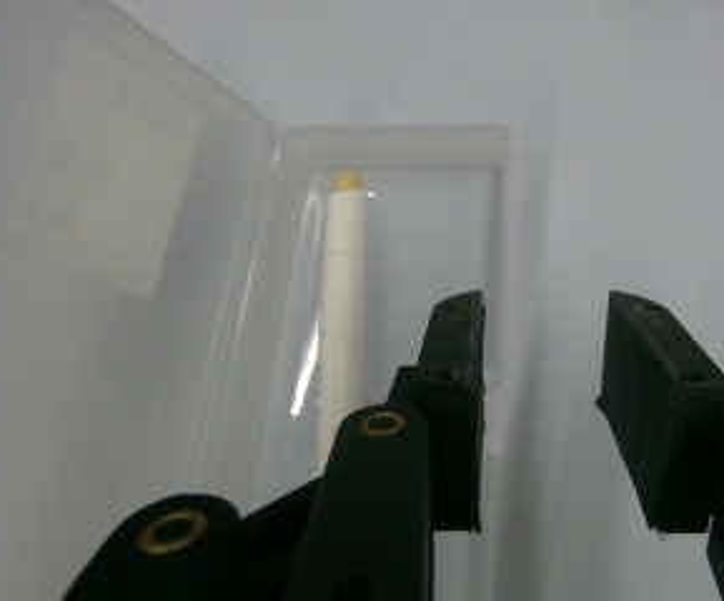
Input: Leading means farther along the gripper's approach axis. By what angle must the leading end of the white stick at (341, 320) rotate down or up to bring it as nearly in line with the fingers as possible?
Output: Turn it down by 54 degrees.
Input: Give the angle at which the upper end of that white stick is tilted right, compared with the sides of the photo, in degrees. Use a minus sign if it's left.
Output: 3
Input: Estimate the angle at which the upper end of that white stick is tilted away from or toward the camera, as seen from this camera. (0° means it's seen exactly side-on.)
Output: Away by 18 degrees.
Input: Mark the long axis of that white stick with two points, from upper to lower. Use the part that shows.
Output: (348, 173) and (334, 471)
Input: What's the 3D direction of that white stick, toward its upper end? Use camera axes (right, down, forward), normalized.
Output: [0.03, -0.95, 0.32]
